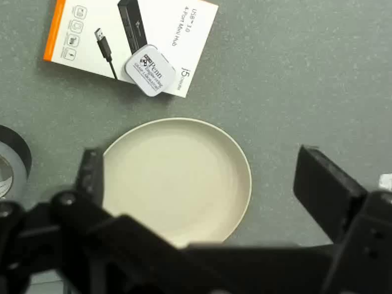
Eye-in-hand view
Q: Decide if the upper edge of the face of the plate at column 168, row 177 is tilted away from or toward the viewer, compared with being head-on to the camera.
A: toward the viewer
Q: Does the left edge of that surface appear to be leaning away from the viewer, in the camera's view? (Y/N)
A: N
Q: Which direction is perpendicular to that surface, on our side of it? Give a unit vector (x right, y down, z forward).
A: (0.27, 0.42, -0.87)
